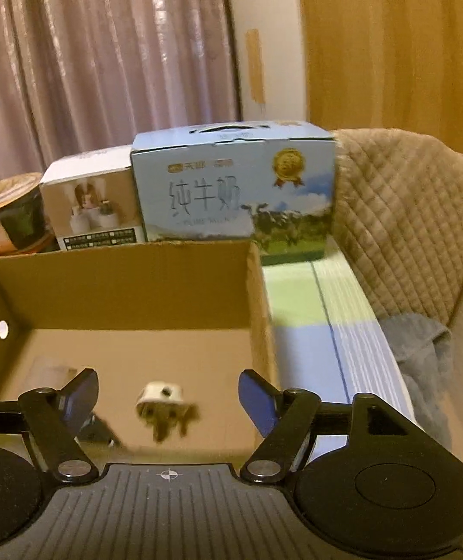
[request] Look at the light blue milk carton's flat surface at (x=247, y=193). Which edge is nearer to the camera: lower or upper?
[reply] Upper
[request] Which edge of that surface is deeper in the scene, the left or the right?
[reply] Right
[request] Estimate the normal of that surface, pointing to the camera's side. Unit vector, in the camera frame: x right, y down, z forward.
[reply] x=0.17, y=0.61, z=-0.77
